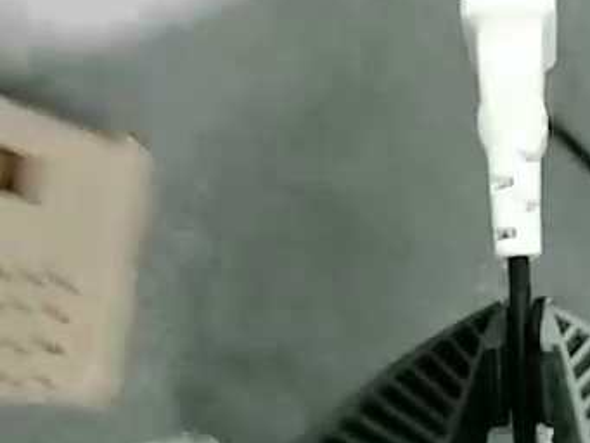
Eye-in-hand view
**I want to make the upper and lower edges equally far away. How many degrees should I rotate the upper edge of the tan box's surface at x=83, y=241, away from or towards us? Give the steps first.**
Normal (right, down, forward): x=0.67, y=-0.09, z=-0.74
Result: Turn it towards us by 5°.

